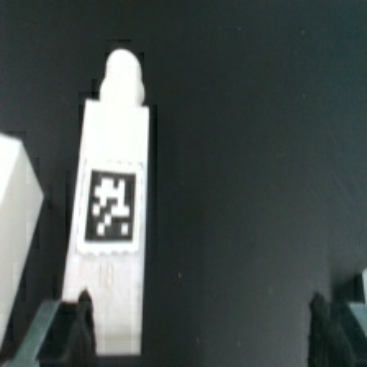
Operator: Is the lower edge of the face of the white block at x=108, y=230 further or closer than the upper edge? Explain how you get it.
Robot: Normal (right, down, forward): [0.13, -0.51, -0.85]
Result: Closer
